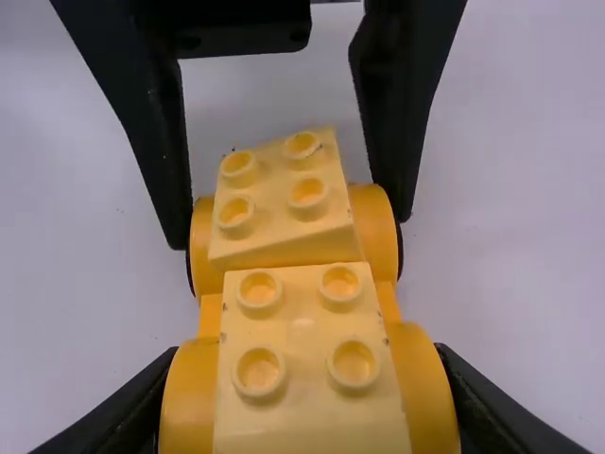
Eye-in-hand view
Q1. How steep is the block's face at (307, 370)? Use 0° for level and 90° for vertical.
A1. 1 degree

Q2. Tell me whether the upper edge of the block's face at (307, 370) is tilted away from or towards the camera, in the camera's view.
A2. Away

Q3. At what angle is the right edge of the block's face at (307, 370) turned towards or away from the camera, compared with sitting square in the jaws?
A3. Towards by 1 degree

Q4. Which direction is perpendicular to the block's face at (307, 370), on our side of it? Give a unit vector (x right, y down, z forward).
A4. (-0.03, -0.63, -0.77)

